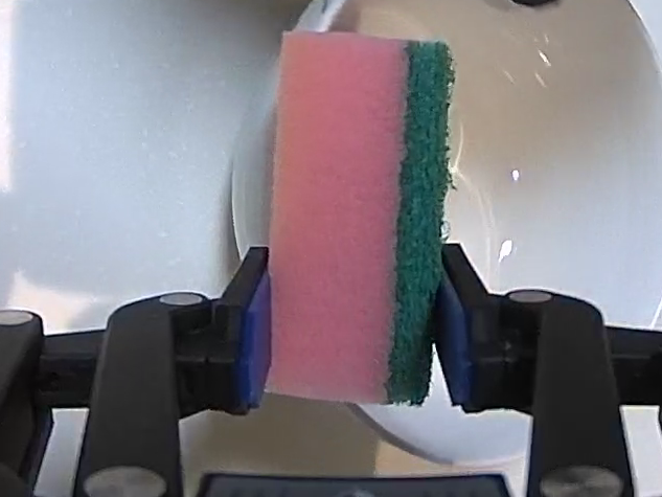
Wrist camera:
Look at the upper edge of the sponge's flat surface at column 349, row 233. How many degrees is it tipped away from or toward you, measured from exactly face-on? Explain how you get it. Normal (right, down, forward): [-0.13, 0.13, -0.98]
Result: 6° toward
